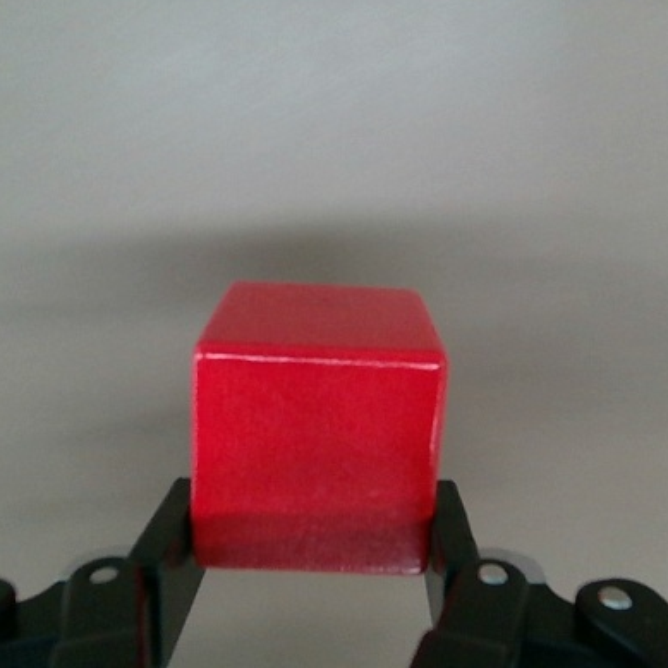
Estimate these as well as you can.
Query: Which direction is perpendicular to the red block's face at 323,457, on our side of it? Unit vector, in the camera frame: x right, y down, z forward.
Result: x=-0.03, y=0.29, z=-0.96
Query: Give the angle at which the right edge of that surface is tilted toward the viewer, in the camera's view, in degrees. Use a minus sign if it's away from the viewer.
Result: 3
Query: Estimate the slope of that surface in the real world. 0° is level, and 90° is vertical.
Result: 4 deg
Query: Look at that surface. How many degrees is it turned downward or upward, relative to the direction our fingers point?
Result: Down by 6 deg
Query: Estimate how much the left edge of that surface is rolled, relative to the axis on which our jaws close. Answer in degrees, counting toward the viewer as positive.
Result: 0
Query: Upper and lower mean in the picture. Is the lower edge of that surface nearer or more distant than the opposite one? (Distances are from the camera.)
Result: More distant
